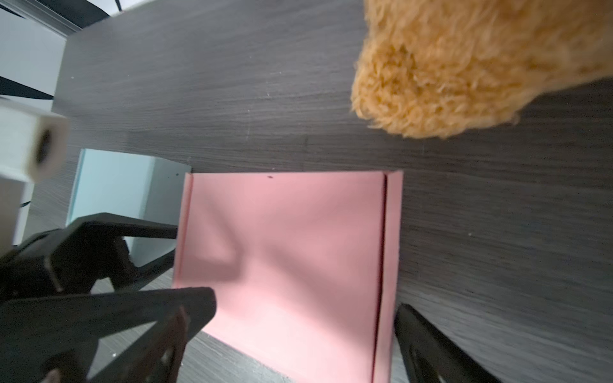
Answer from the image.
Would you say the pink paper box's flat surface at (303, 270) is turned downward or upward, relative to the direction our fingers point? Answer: up
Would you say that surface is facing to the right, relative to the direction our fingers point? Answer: no
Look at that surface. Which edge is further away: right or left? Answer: left
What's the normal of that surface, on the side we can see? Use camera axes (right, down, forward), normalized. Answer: [-0.37, -0.14, -0.92]
